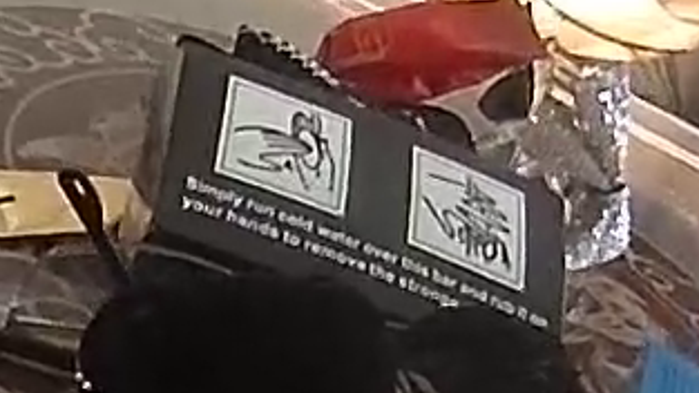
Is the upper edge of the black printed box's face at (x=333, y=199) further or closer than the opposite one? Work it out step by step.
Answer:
Normal (right, down, forward): x=0.40, y=-0.55, z=-0.73
Result: Further
